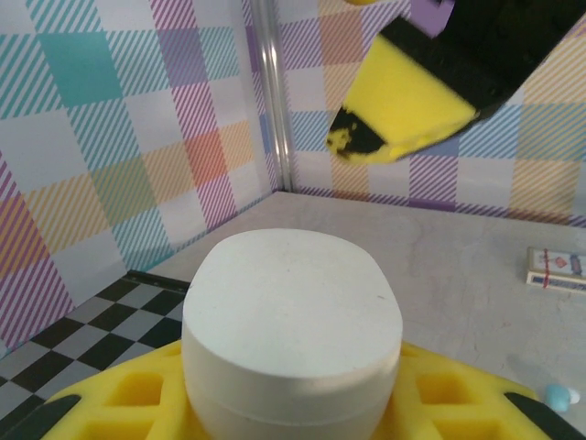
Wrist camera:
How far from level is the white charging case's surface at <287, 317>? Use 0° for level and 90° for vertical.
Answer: 11°
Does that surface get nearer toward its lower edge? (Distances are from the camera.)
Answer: yes
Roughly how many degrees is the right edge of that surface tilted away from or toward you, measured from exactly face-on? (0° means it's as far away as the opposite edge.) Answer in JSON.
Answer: {"direction": "away", "degrees": 5}
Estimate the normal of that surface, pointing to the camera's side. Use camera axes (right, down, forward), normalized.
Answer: x=0.06, y=-0.91, z=-0.41
